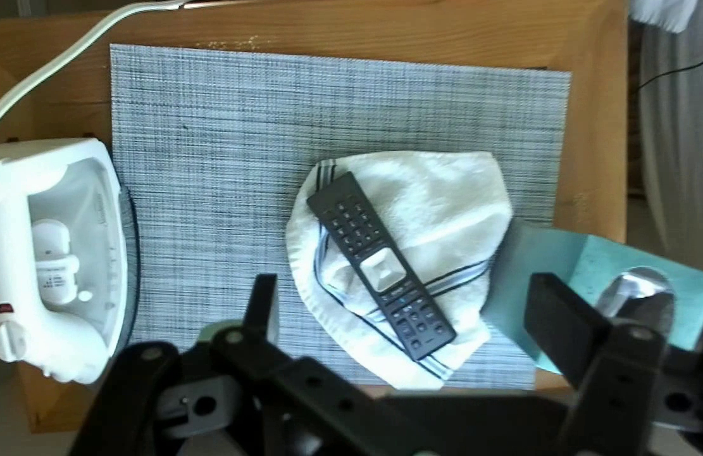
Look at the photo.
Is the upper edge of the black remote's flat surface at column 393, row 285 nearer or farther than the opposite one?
Nearer.
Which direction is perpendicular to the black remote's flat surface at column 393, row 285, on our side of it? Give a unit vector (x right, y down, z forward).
(0.04, 0.08, -1.00)
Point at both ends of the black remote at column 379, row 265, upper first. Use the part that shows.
column 327, row 185 and column 435, row 350
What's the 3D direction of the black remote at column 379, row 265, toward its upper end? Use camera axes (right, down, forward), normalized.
(-0.54, -0.84, -0.08)
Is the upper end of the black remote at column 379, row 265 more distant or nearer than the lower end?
Nearer.
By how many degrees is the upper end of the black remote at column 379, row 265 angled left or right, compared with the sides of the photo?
33° left.
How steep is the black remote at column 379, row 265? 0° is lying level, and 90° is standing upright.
5°.
